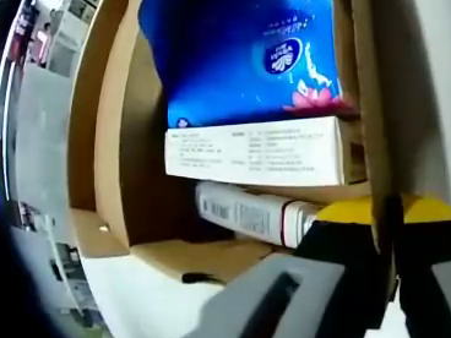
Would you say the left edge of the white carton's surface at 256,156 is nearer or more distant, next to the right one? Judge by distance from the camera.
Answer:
More distant
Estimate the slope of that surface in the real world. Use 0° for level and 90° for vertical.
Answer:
0°
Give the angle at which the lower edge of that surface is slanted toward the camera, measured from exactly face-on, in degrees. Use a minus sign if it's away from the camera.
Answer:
4
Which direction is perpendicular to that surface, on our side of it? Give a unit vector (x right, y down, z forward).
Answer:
[-0.68, -0.02, -0.73]
